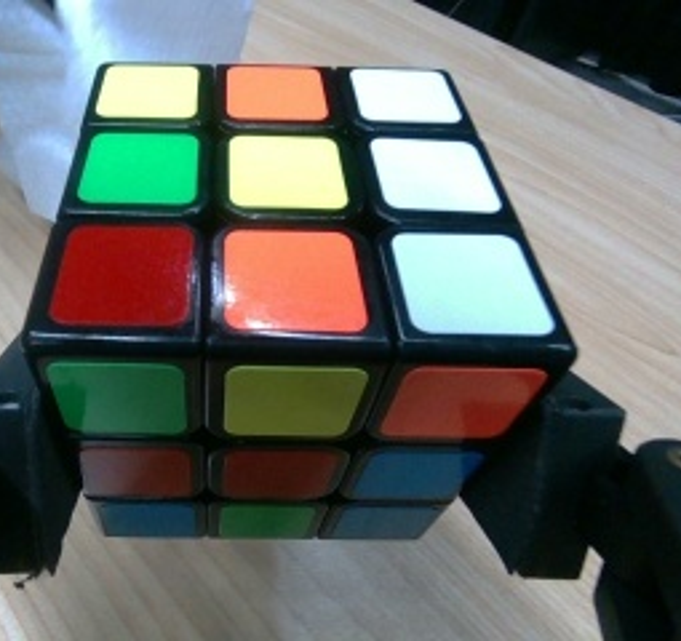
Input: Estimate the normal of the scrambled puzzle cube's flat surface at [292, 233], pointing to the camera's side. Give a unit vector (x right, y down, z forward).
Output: [0.19, -0.57, -0.80]
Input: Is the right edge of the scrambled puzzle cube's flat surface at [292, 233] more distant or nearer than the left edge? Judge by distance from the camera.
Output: more distant
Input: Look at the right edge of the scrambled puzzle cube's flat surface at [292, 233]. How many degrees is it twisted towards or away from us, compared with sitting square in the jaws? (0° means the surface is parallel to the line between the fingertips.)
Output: 0 degrees
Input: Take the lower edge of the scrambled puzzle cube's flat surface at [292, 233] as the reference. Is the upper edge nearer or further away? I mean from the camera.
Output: further away
